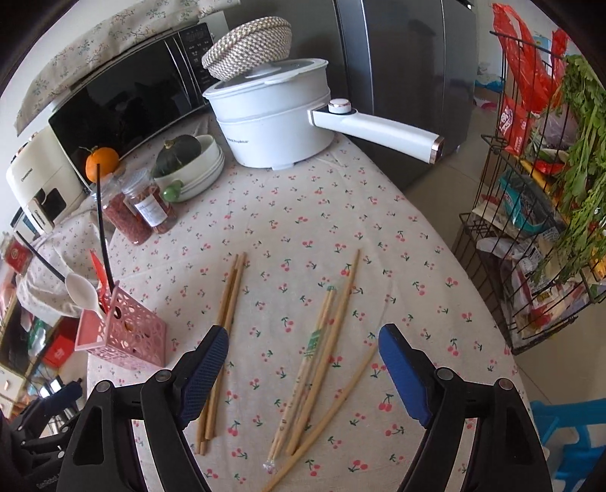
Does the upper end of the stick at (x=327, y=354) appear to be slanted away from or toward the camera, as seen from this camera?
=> Away
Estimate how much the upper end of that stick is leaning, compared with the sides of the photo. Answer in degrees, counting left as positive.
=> -19
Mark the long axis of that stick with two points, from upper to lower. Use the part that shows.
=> (x=359, y=249) and (x=288, y=455)
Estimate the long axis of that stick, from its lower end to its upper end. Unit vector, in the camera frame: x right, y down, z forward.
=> (0.34, -0.77, 0.54)
